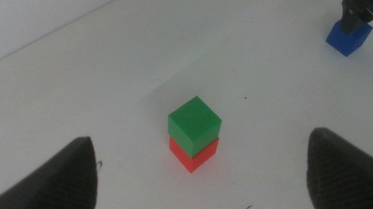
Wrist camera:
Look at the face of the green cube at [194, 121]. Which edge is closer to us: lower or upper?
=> lower
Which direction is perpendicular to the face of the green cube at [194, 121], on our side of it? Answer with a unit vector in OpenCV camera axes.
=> [0.00, -0.46, -0.89]
